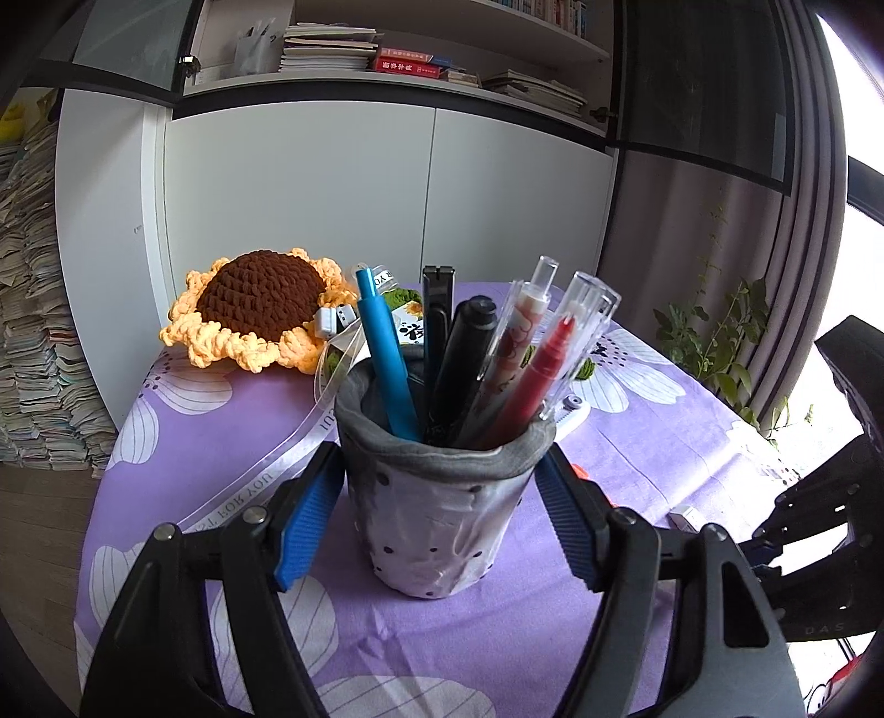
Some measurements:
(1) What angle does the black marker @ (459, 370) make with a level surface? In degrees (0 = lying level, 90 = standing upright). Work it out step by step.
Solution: Ends: upper (485, 296); lower (433, 445)
Axis, lower to upper (right, down, forward): x=0.24, y=-0.80, z=-0.55
Up: x=0.10, y=-0.85, z=-0.51
Result: 81°.
